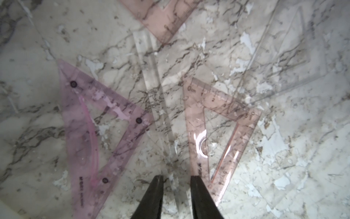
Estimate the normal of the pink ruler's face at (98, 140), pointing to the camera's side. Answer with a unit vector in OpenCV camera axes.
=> [0.10, 0.14, -0.99]
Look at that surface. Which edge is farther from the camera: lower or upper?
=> The lower edge.
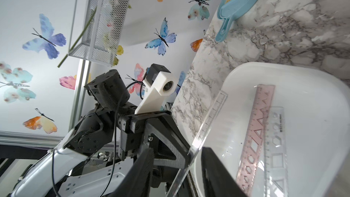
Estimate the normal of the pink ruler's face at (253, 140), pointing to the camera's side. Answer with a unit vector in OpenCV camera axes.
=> [-0.88, -0.23, -0.42]
